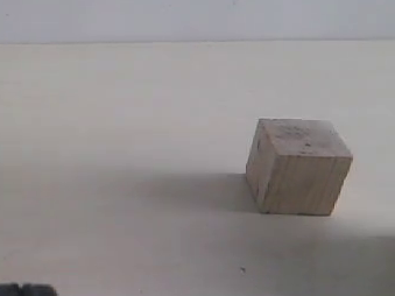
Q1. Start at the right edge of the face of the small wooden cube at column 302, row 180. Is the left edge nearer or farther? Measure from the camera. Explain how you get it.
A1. Normal (right, down, forward): x=0.15, y=0.58, z=-0.80
Result: nearer

